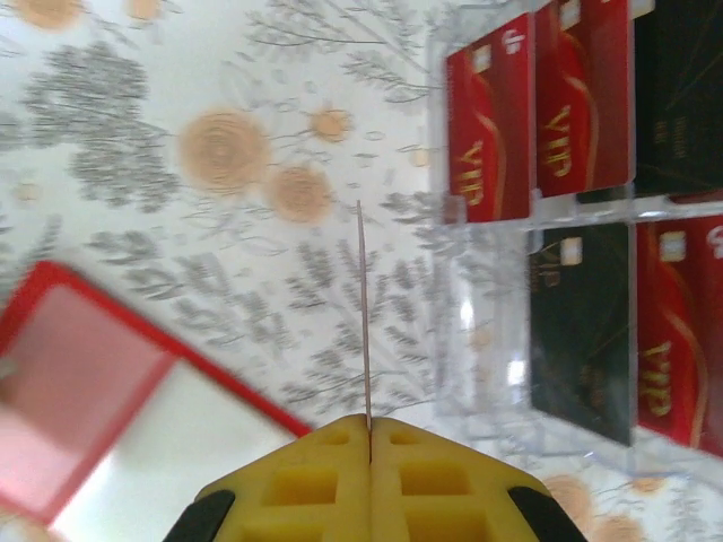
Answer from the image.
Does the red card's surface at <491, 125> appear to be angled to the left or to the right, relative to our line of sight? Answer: left
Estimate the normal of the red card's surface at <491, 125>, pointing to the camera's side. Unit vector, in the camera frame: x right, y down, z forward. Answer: (-0.90, 0.01, -0.44)
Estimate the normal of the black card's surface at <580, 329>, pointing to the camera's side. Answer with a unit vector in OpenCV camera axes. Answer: (-0.95, 0.02, -0.33)
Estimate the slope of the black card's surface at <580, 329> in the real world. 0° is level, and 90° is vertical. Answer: 78 degrees
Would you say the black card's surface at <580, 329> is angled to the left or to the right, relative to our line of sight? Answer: left
